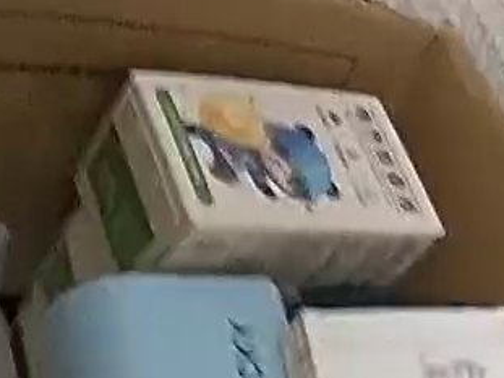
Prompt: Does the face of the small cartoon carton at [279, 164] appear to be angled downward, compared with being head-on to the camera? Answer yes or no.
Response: No

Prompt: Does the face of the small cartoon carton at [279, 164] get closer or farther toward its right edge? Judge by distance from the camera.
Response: Farther

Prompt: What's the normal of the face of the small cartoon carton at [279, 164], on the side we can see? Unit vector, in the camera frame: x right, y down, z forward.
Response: [0.46, -0.58, -0.67]

